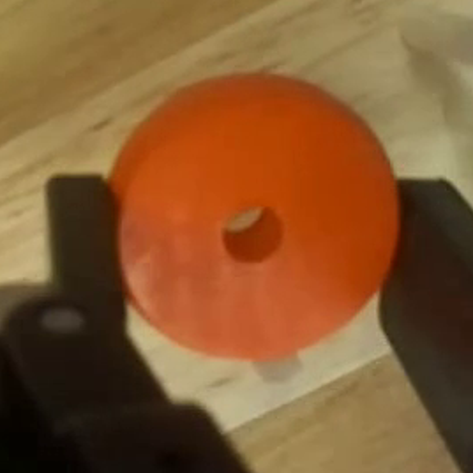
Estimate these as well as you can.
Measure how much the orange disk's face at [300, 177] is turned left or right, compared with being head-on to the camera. 12° right
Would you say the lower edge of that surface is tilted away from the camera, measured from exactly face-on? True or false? True
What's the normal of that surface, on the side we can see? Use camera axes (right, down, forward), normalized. (0.16, 0.28, -0.95)
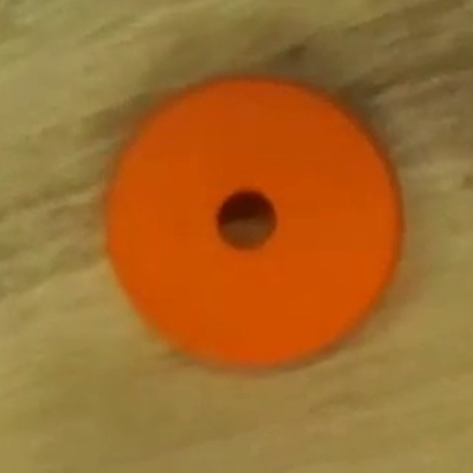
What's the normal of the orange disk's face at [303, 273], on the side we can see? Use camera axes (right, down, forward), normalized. (-0.01, 0.12, -0.99)
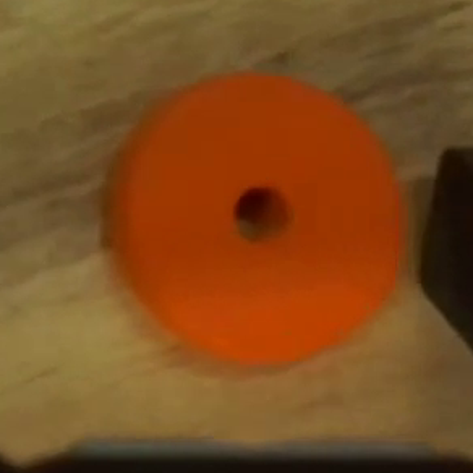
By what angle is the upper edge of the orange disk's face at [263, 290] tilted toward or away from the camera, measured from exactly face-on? 6° toward
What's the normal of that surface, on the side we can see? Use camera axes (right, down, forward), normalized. (0.31, 0.06, -0.95)
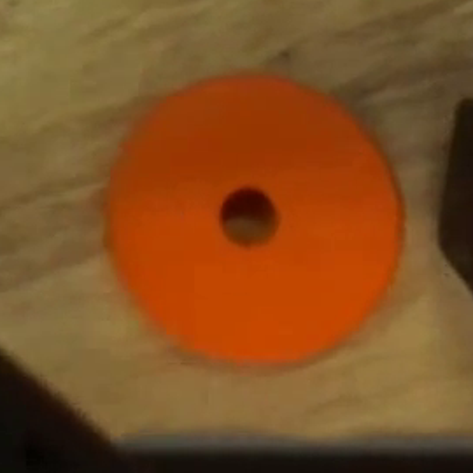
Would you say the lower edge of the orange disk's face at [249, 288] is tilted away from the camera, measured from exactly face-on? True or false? True
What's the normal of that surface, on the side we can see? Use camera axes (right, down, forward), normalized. (0.08, 0.11, -0.99)
